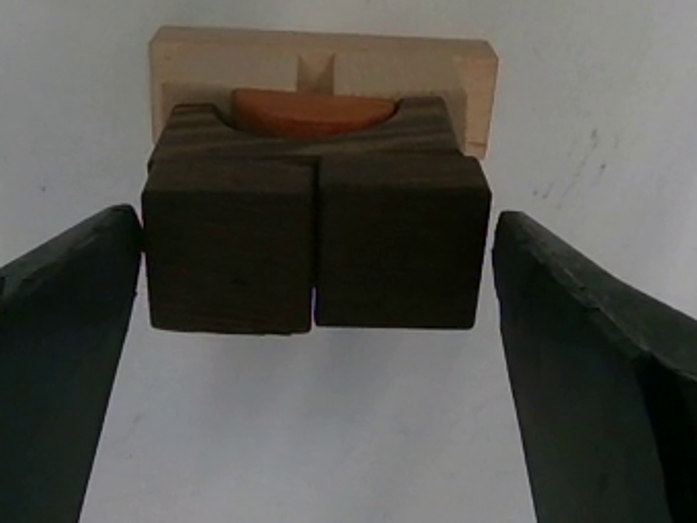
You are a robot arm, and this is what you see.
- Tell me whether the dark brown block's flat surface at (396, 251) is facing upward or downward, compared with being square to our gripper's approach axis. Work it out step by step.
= Normal (right, down, forward): (0.00, 0.50, -0.87)
Fingers: (0.00, -0.86, 0.50)
Result: up
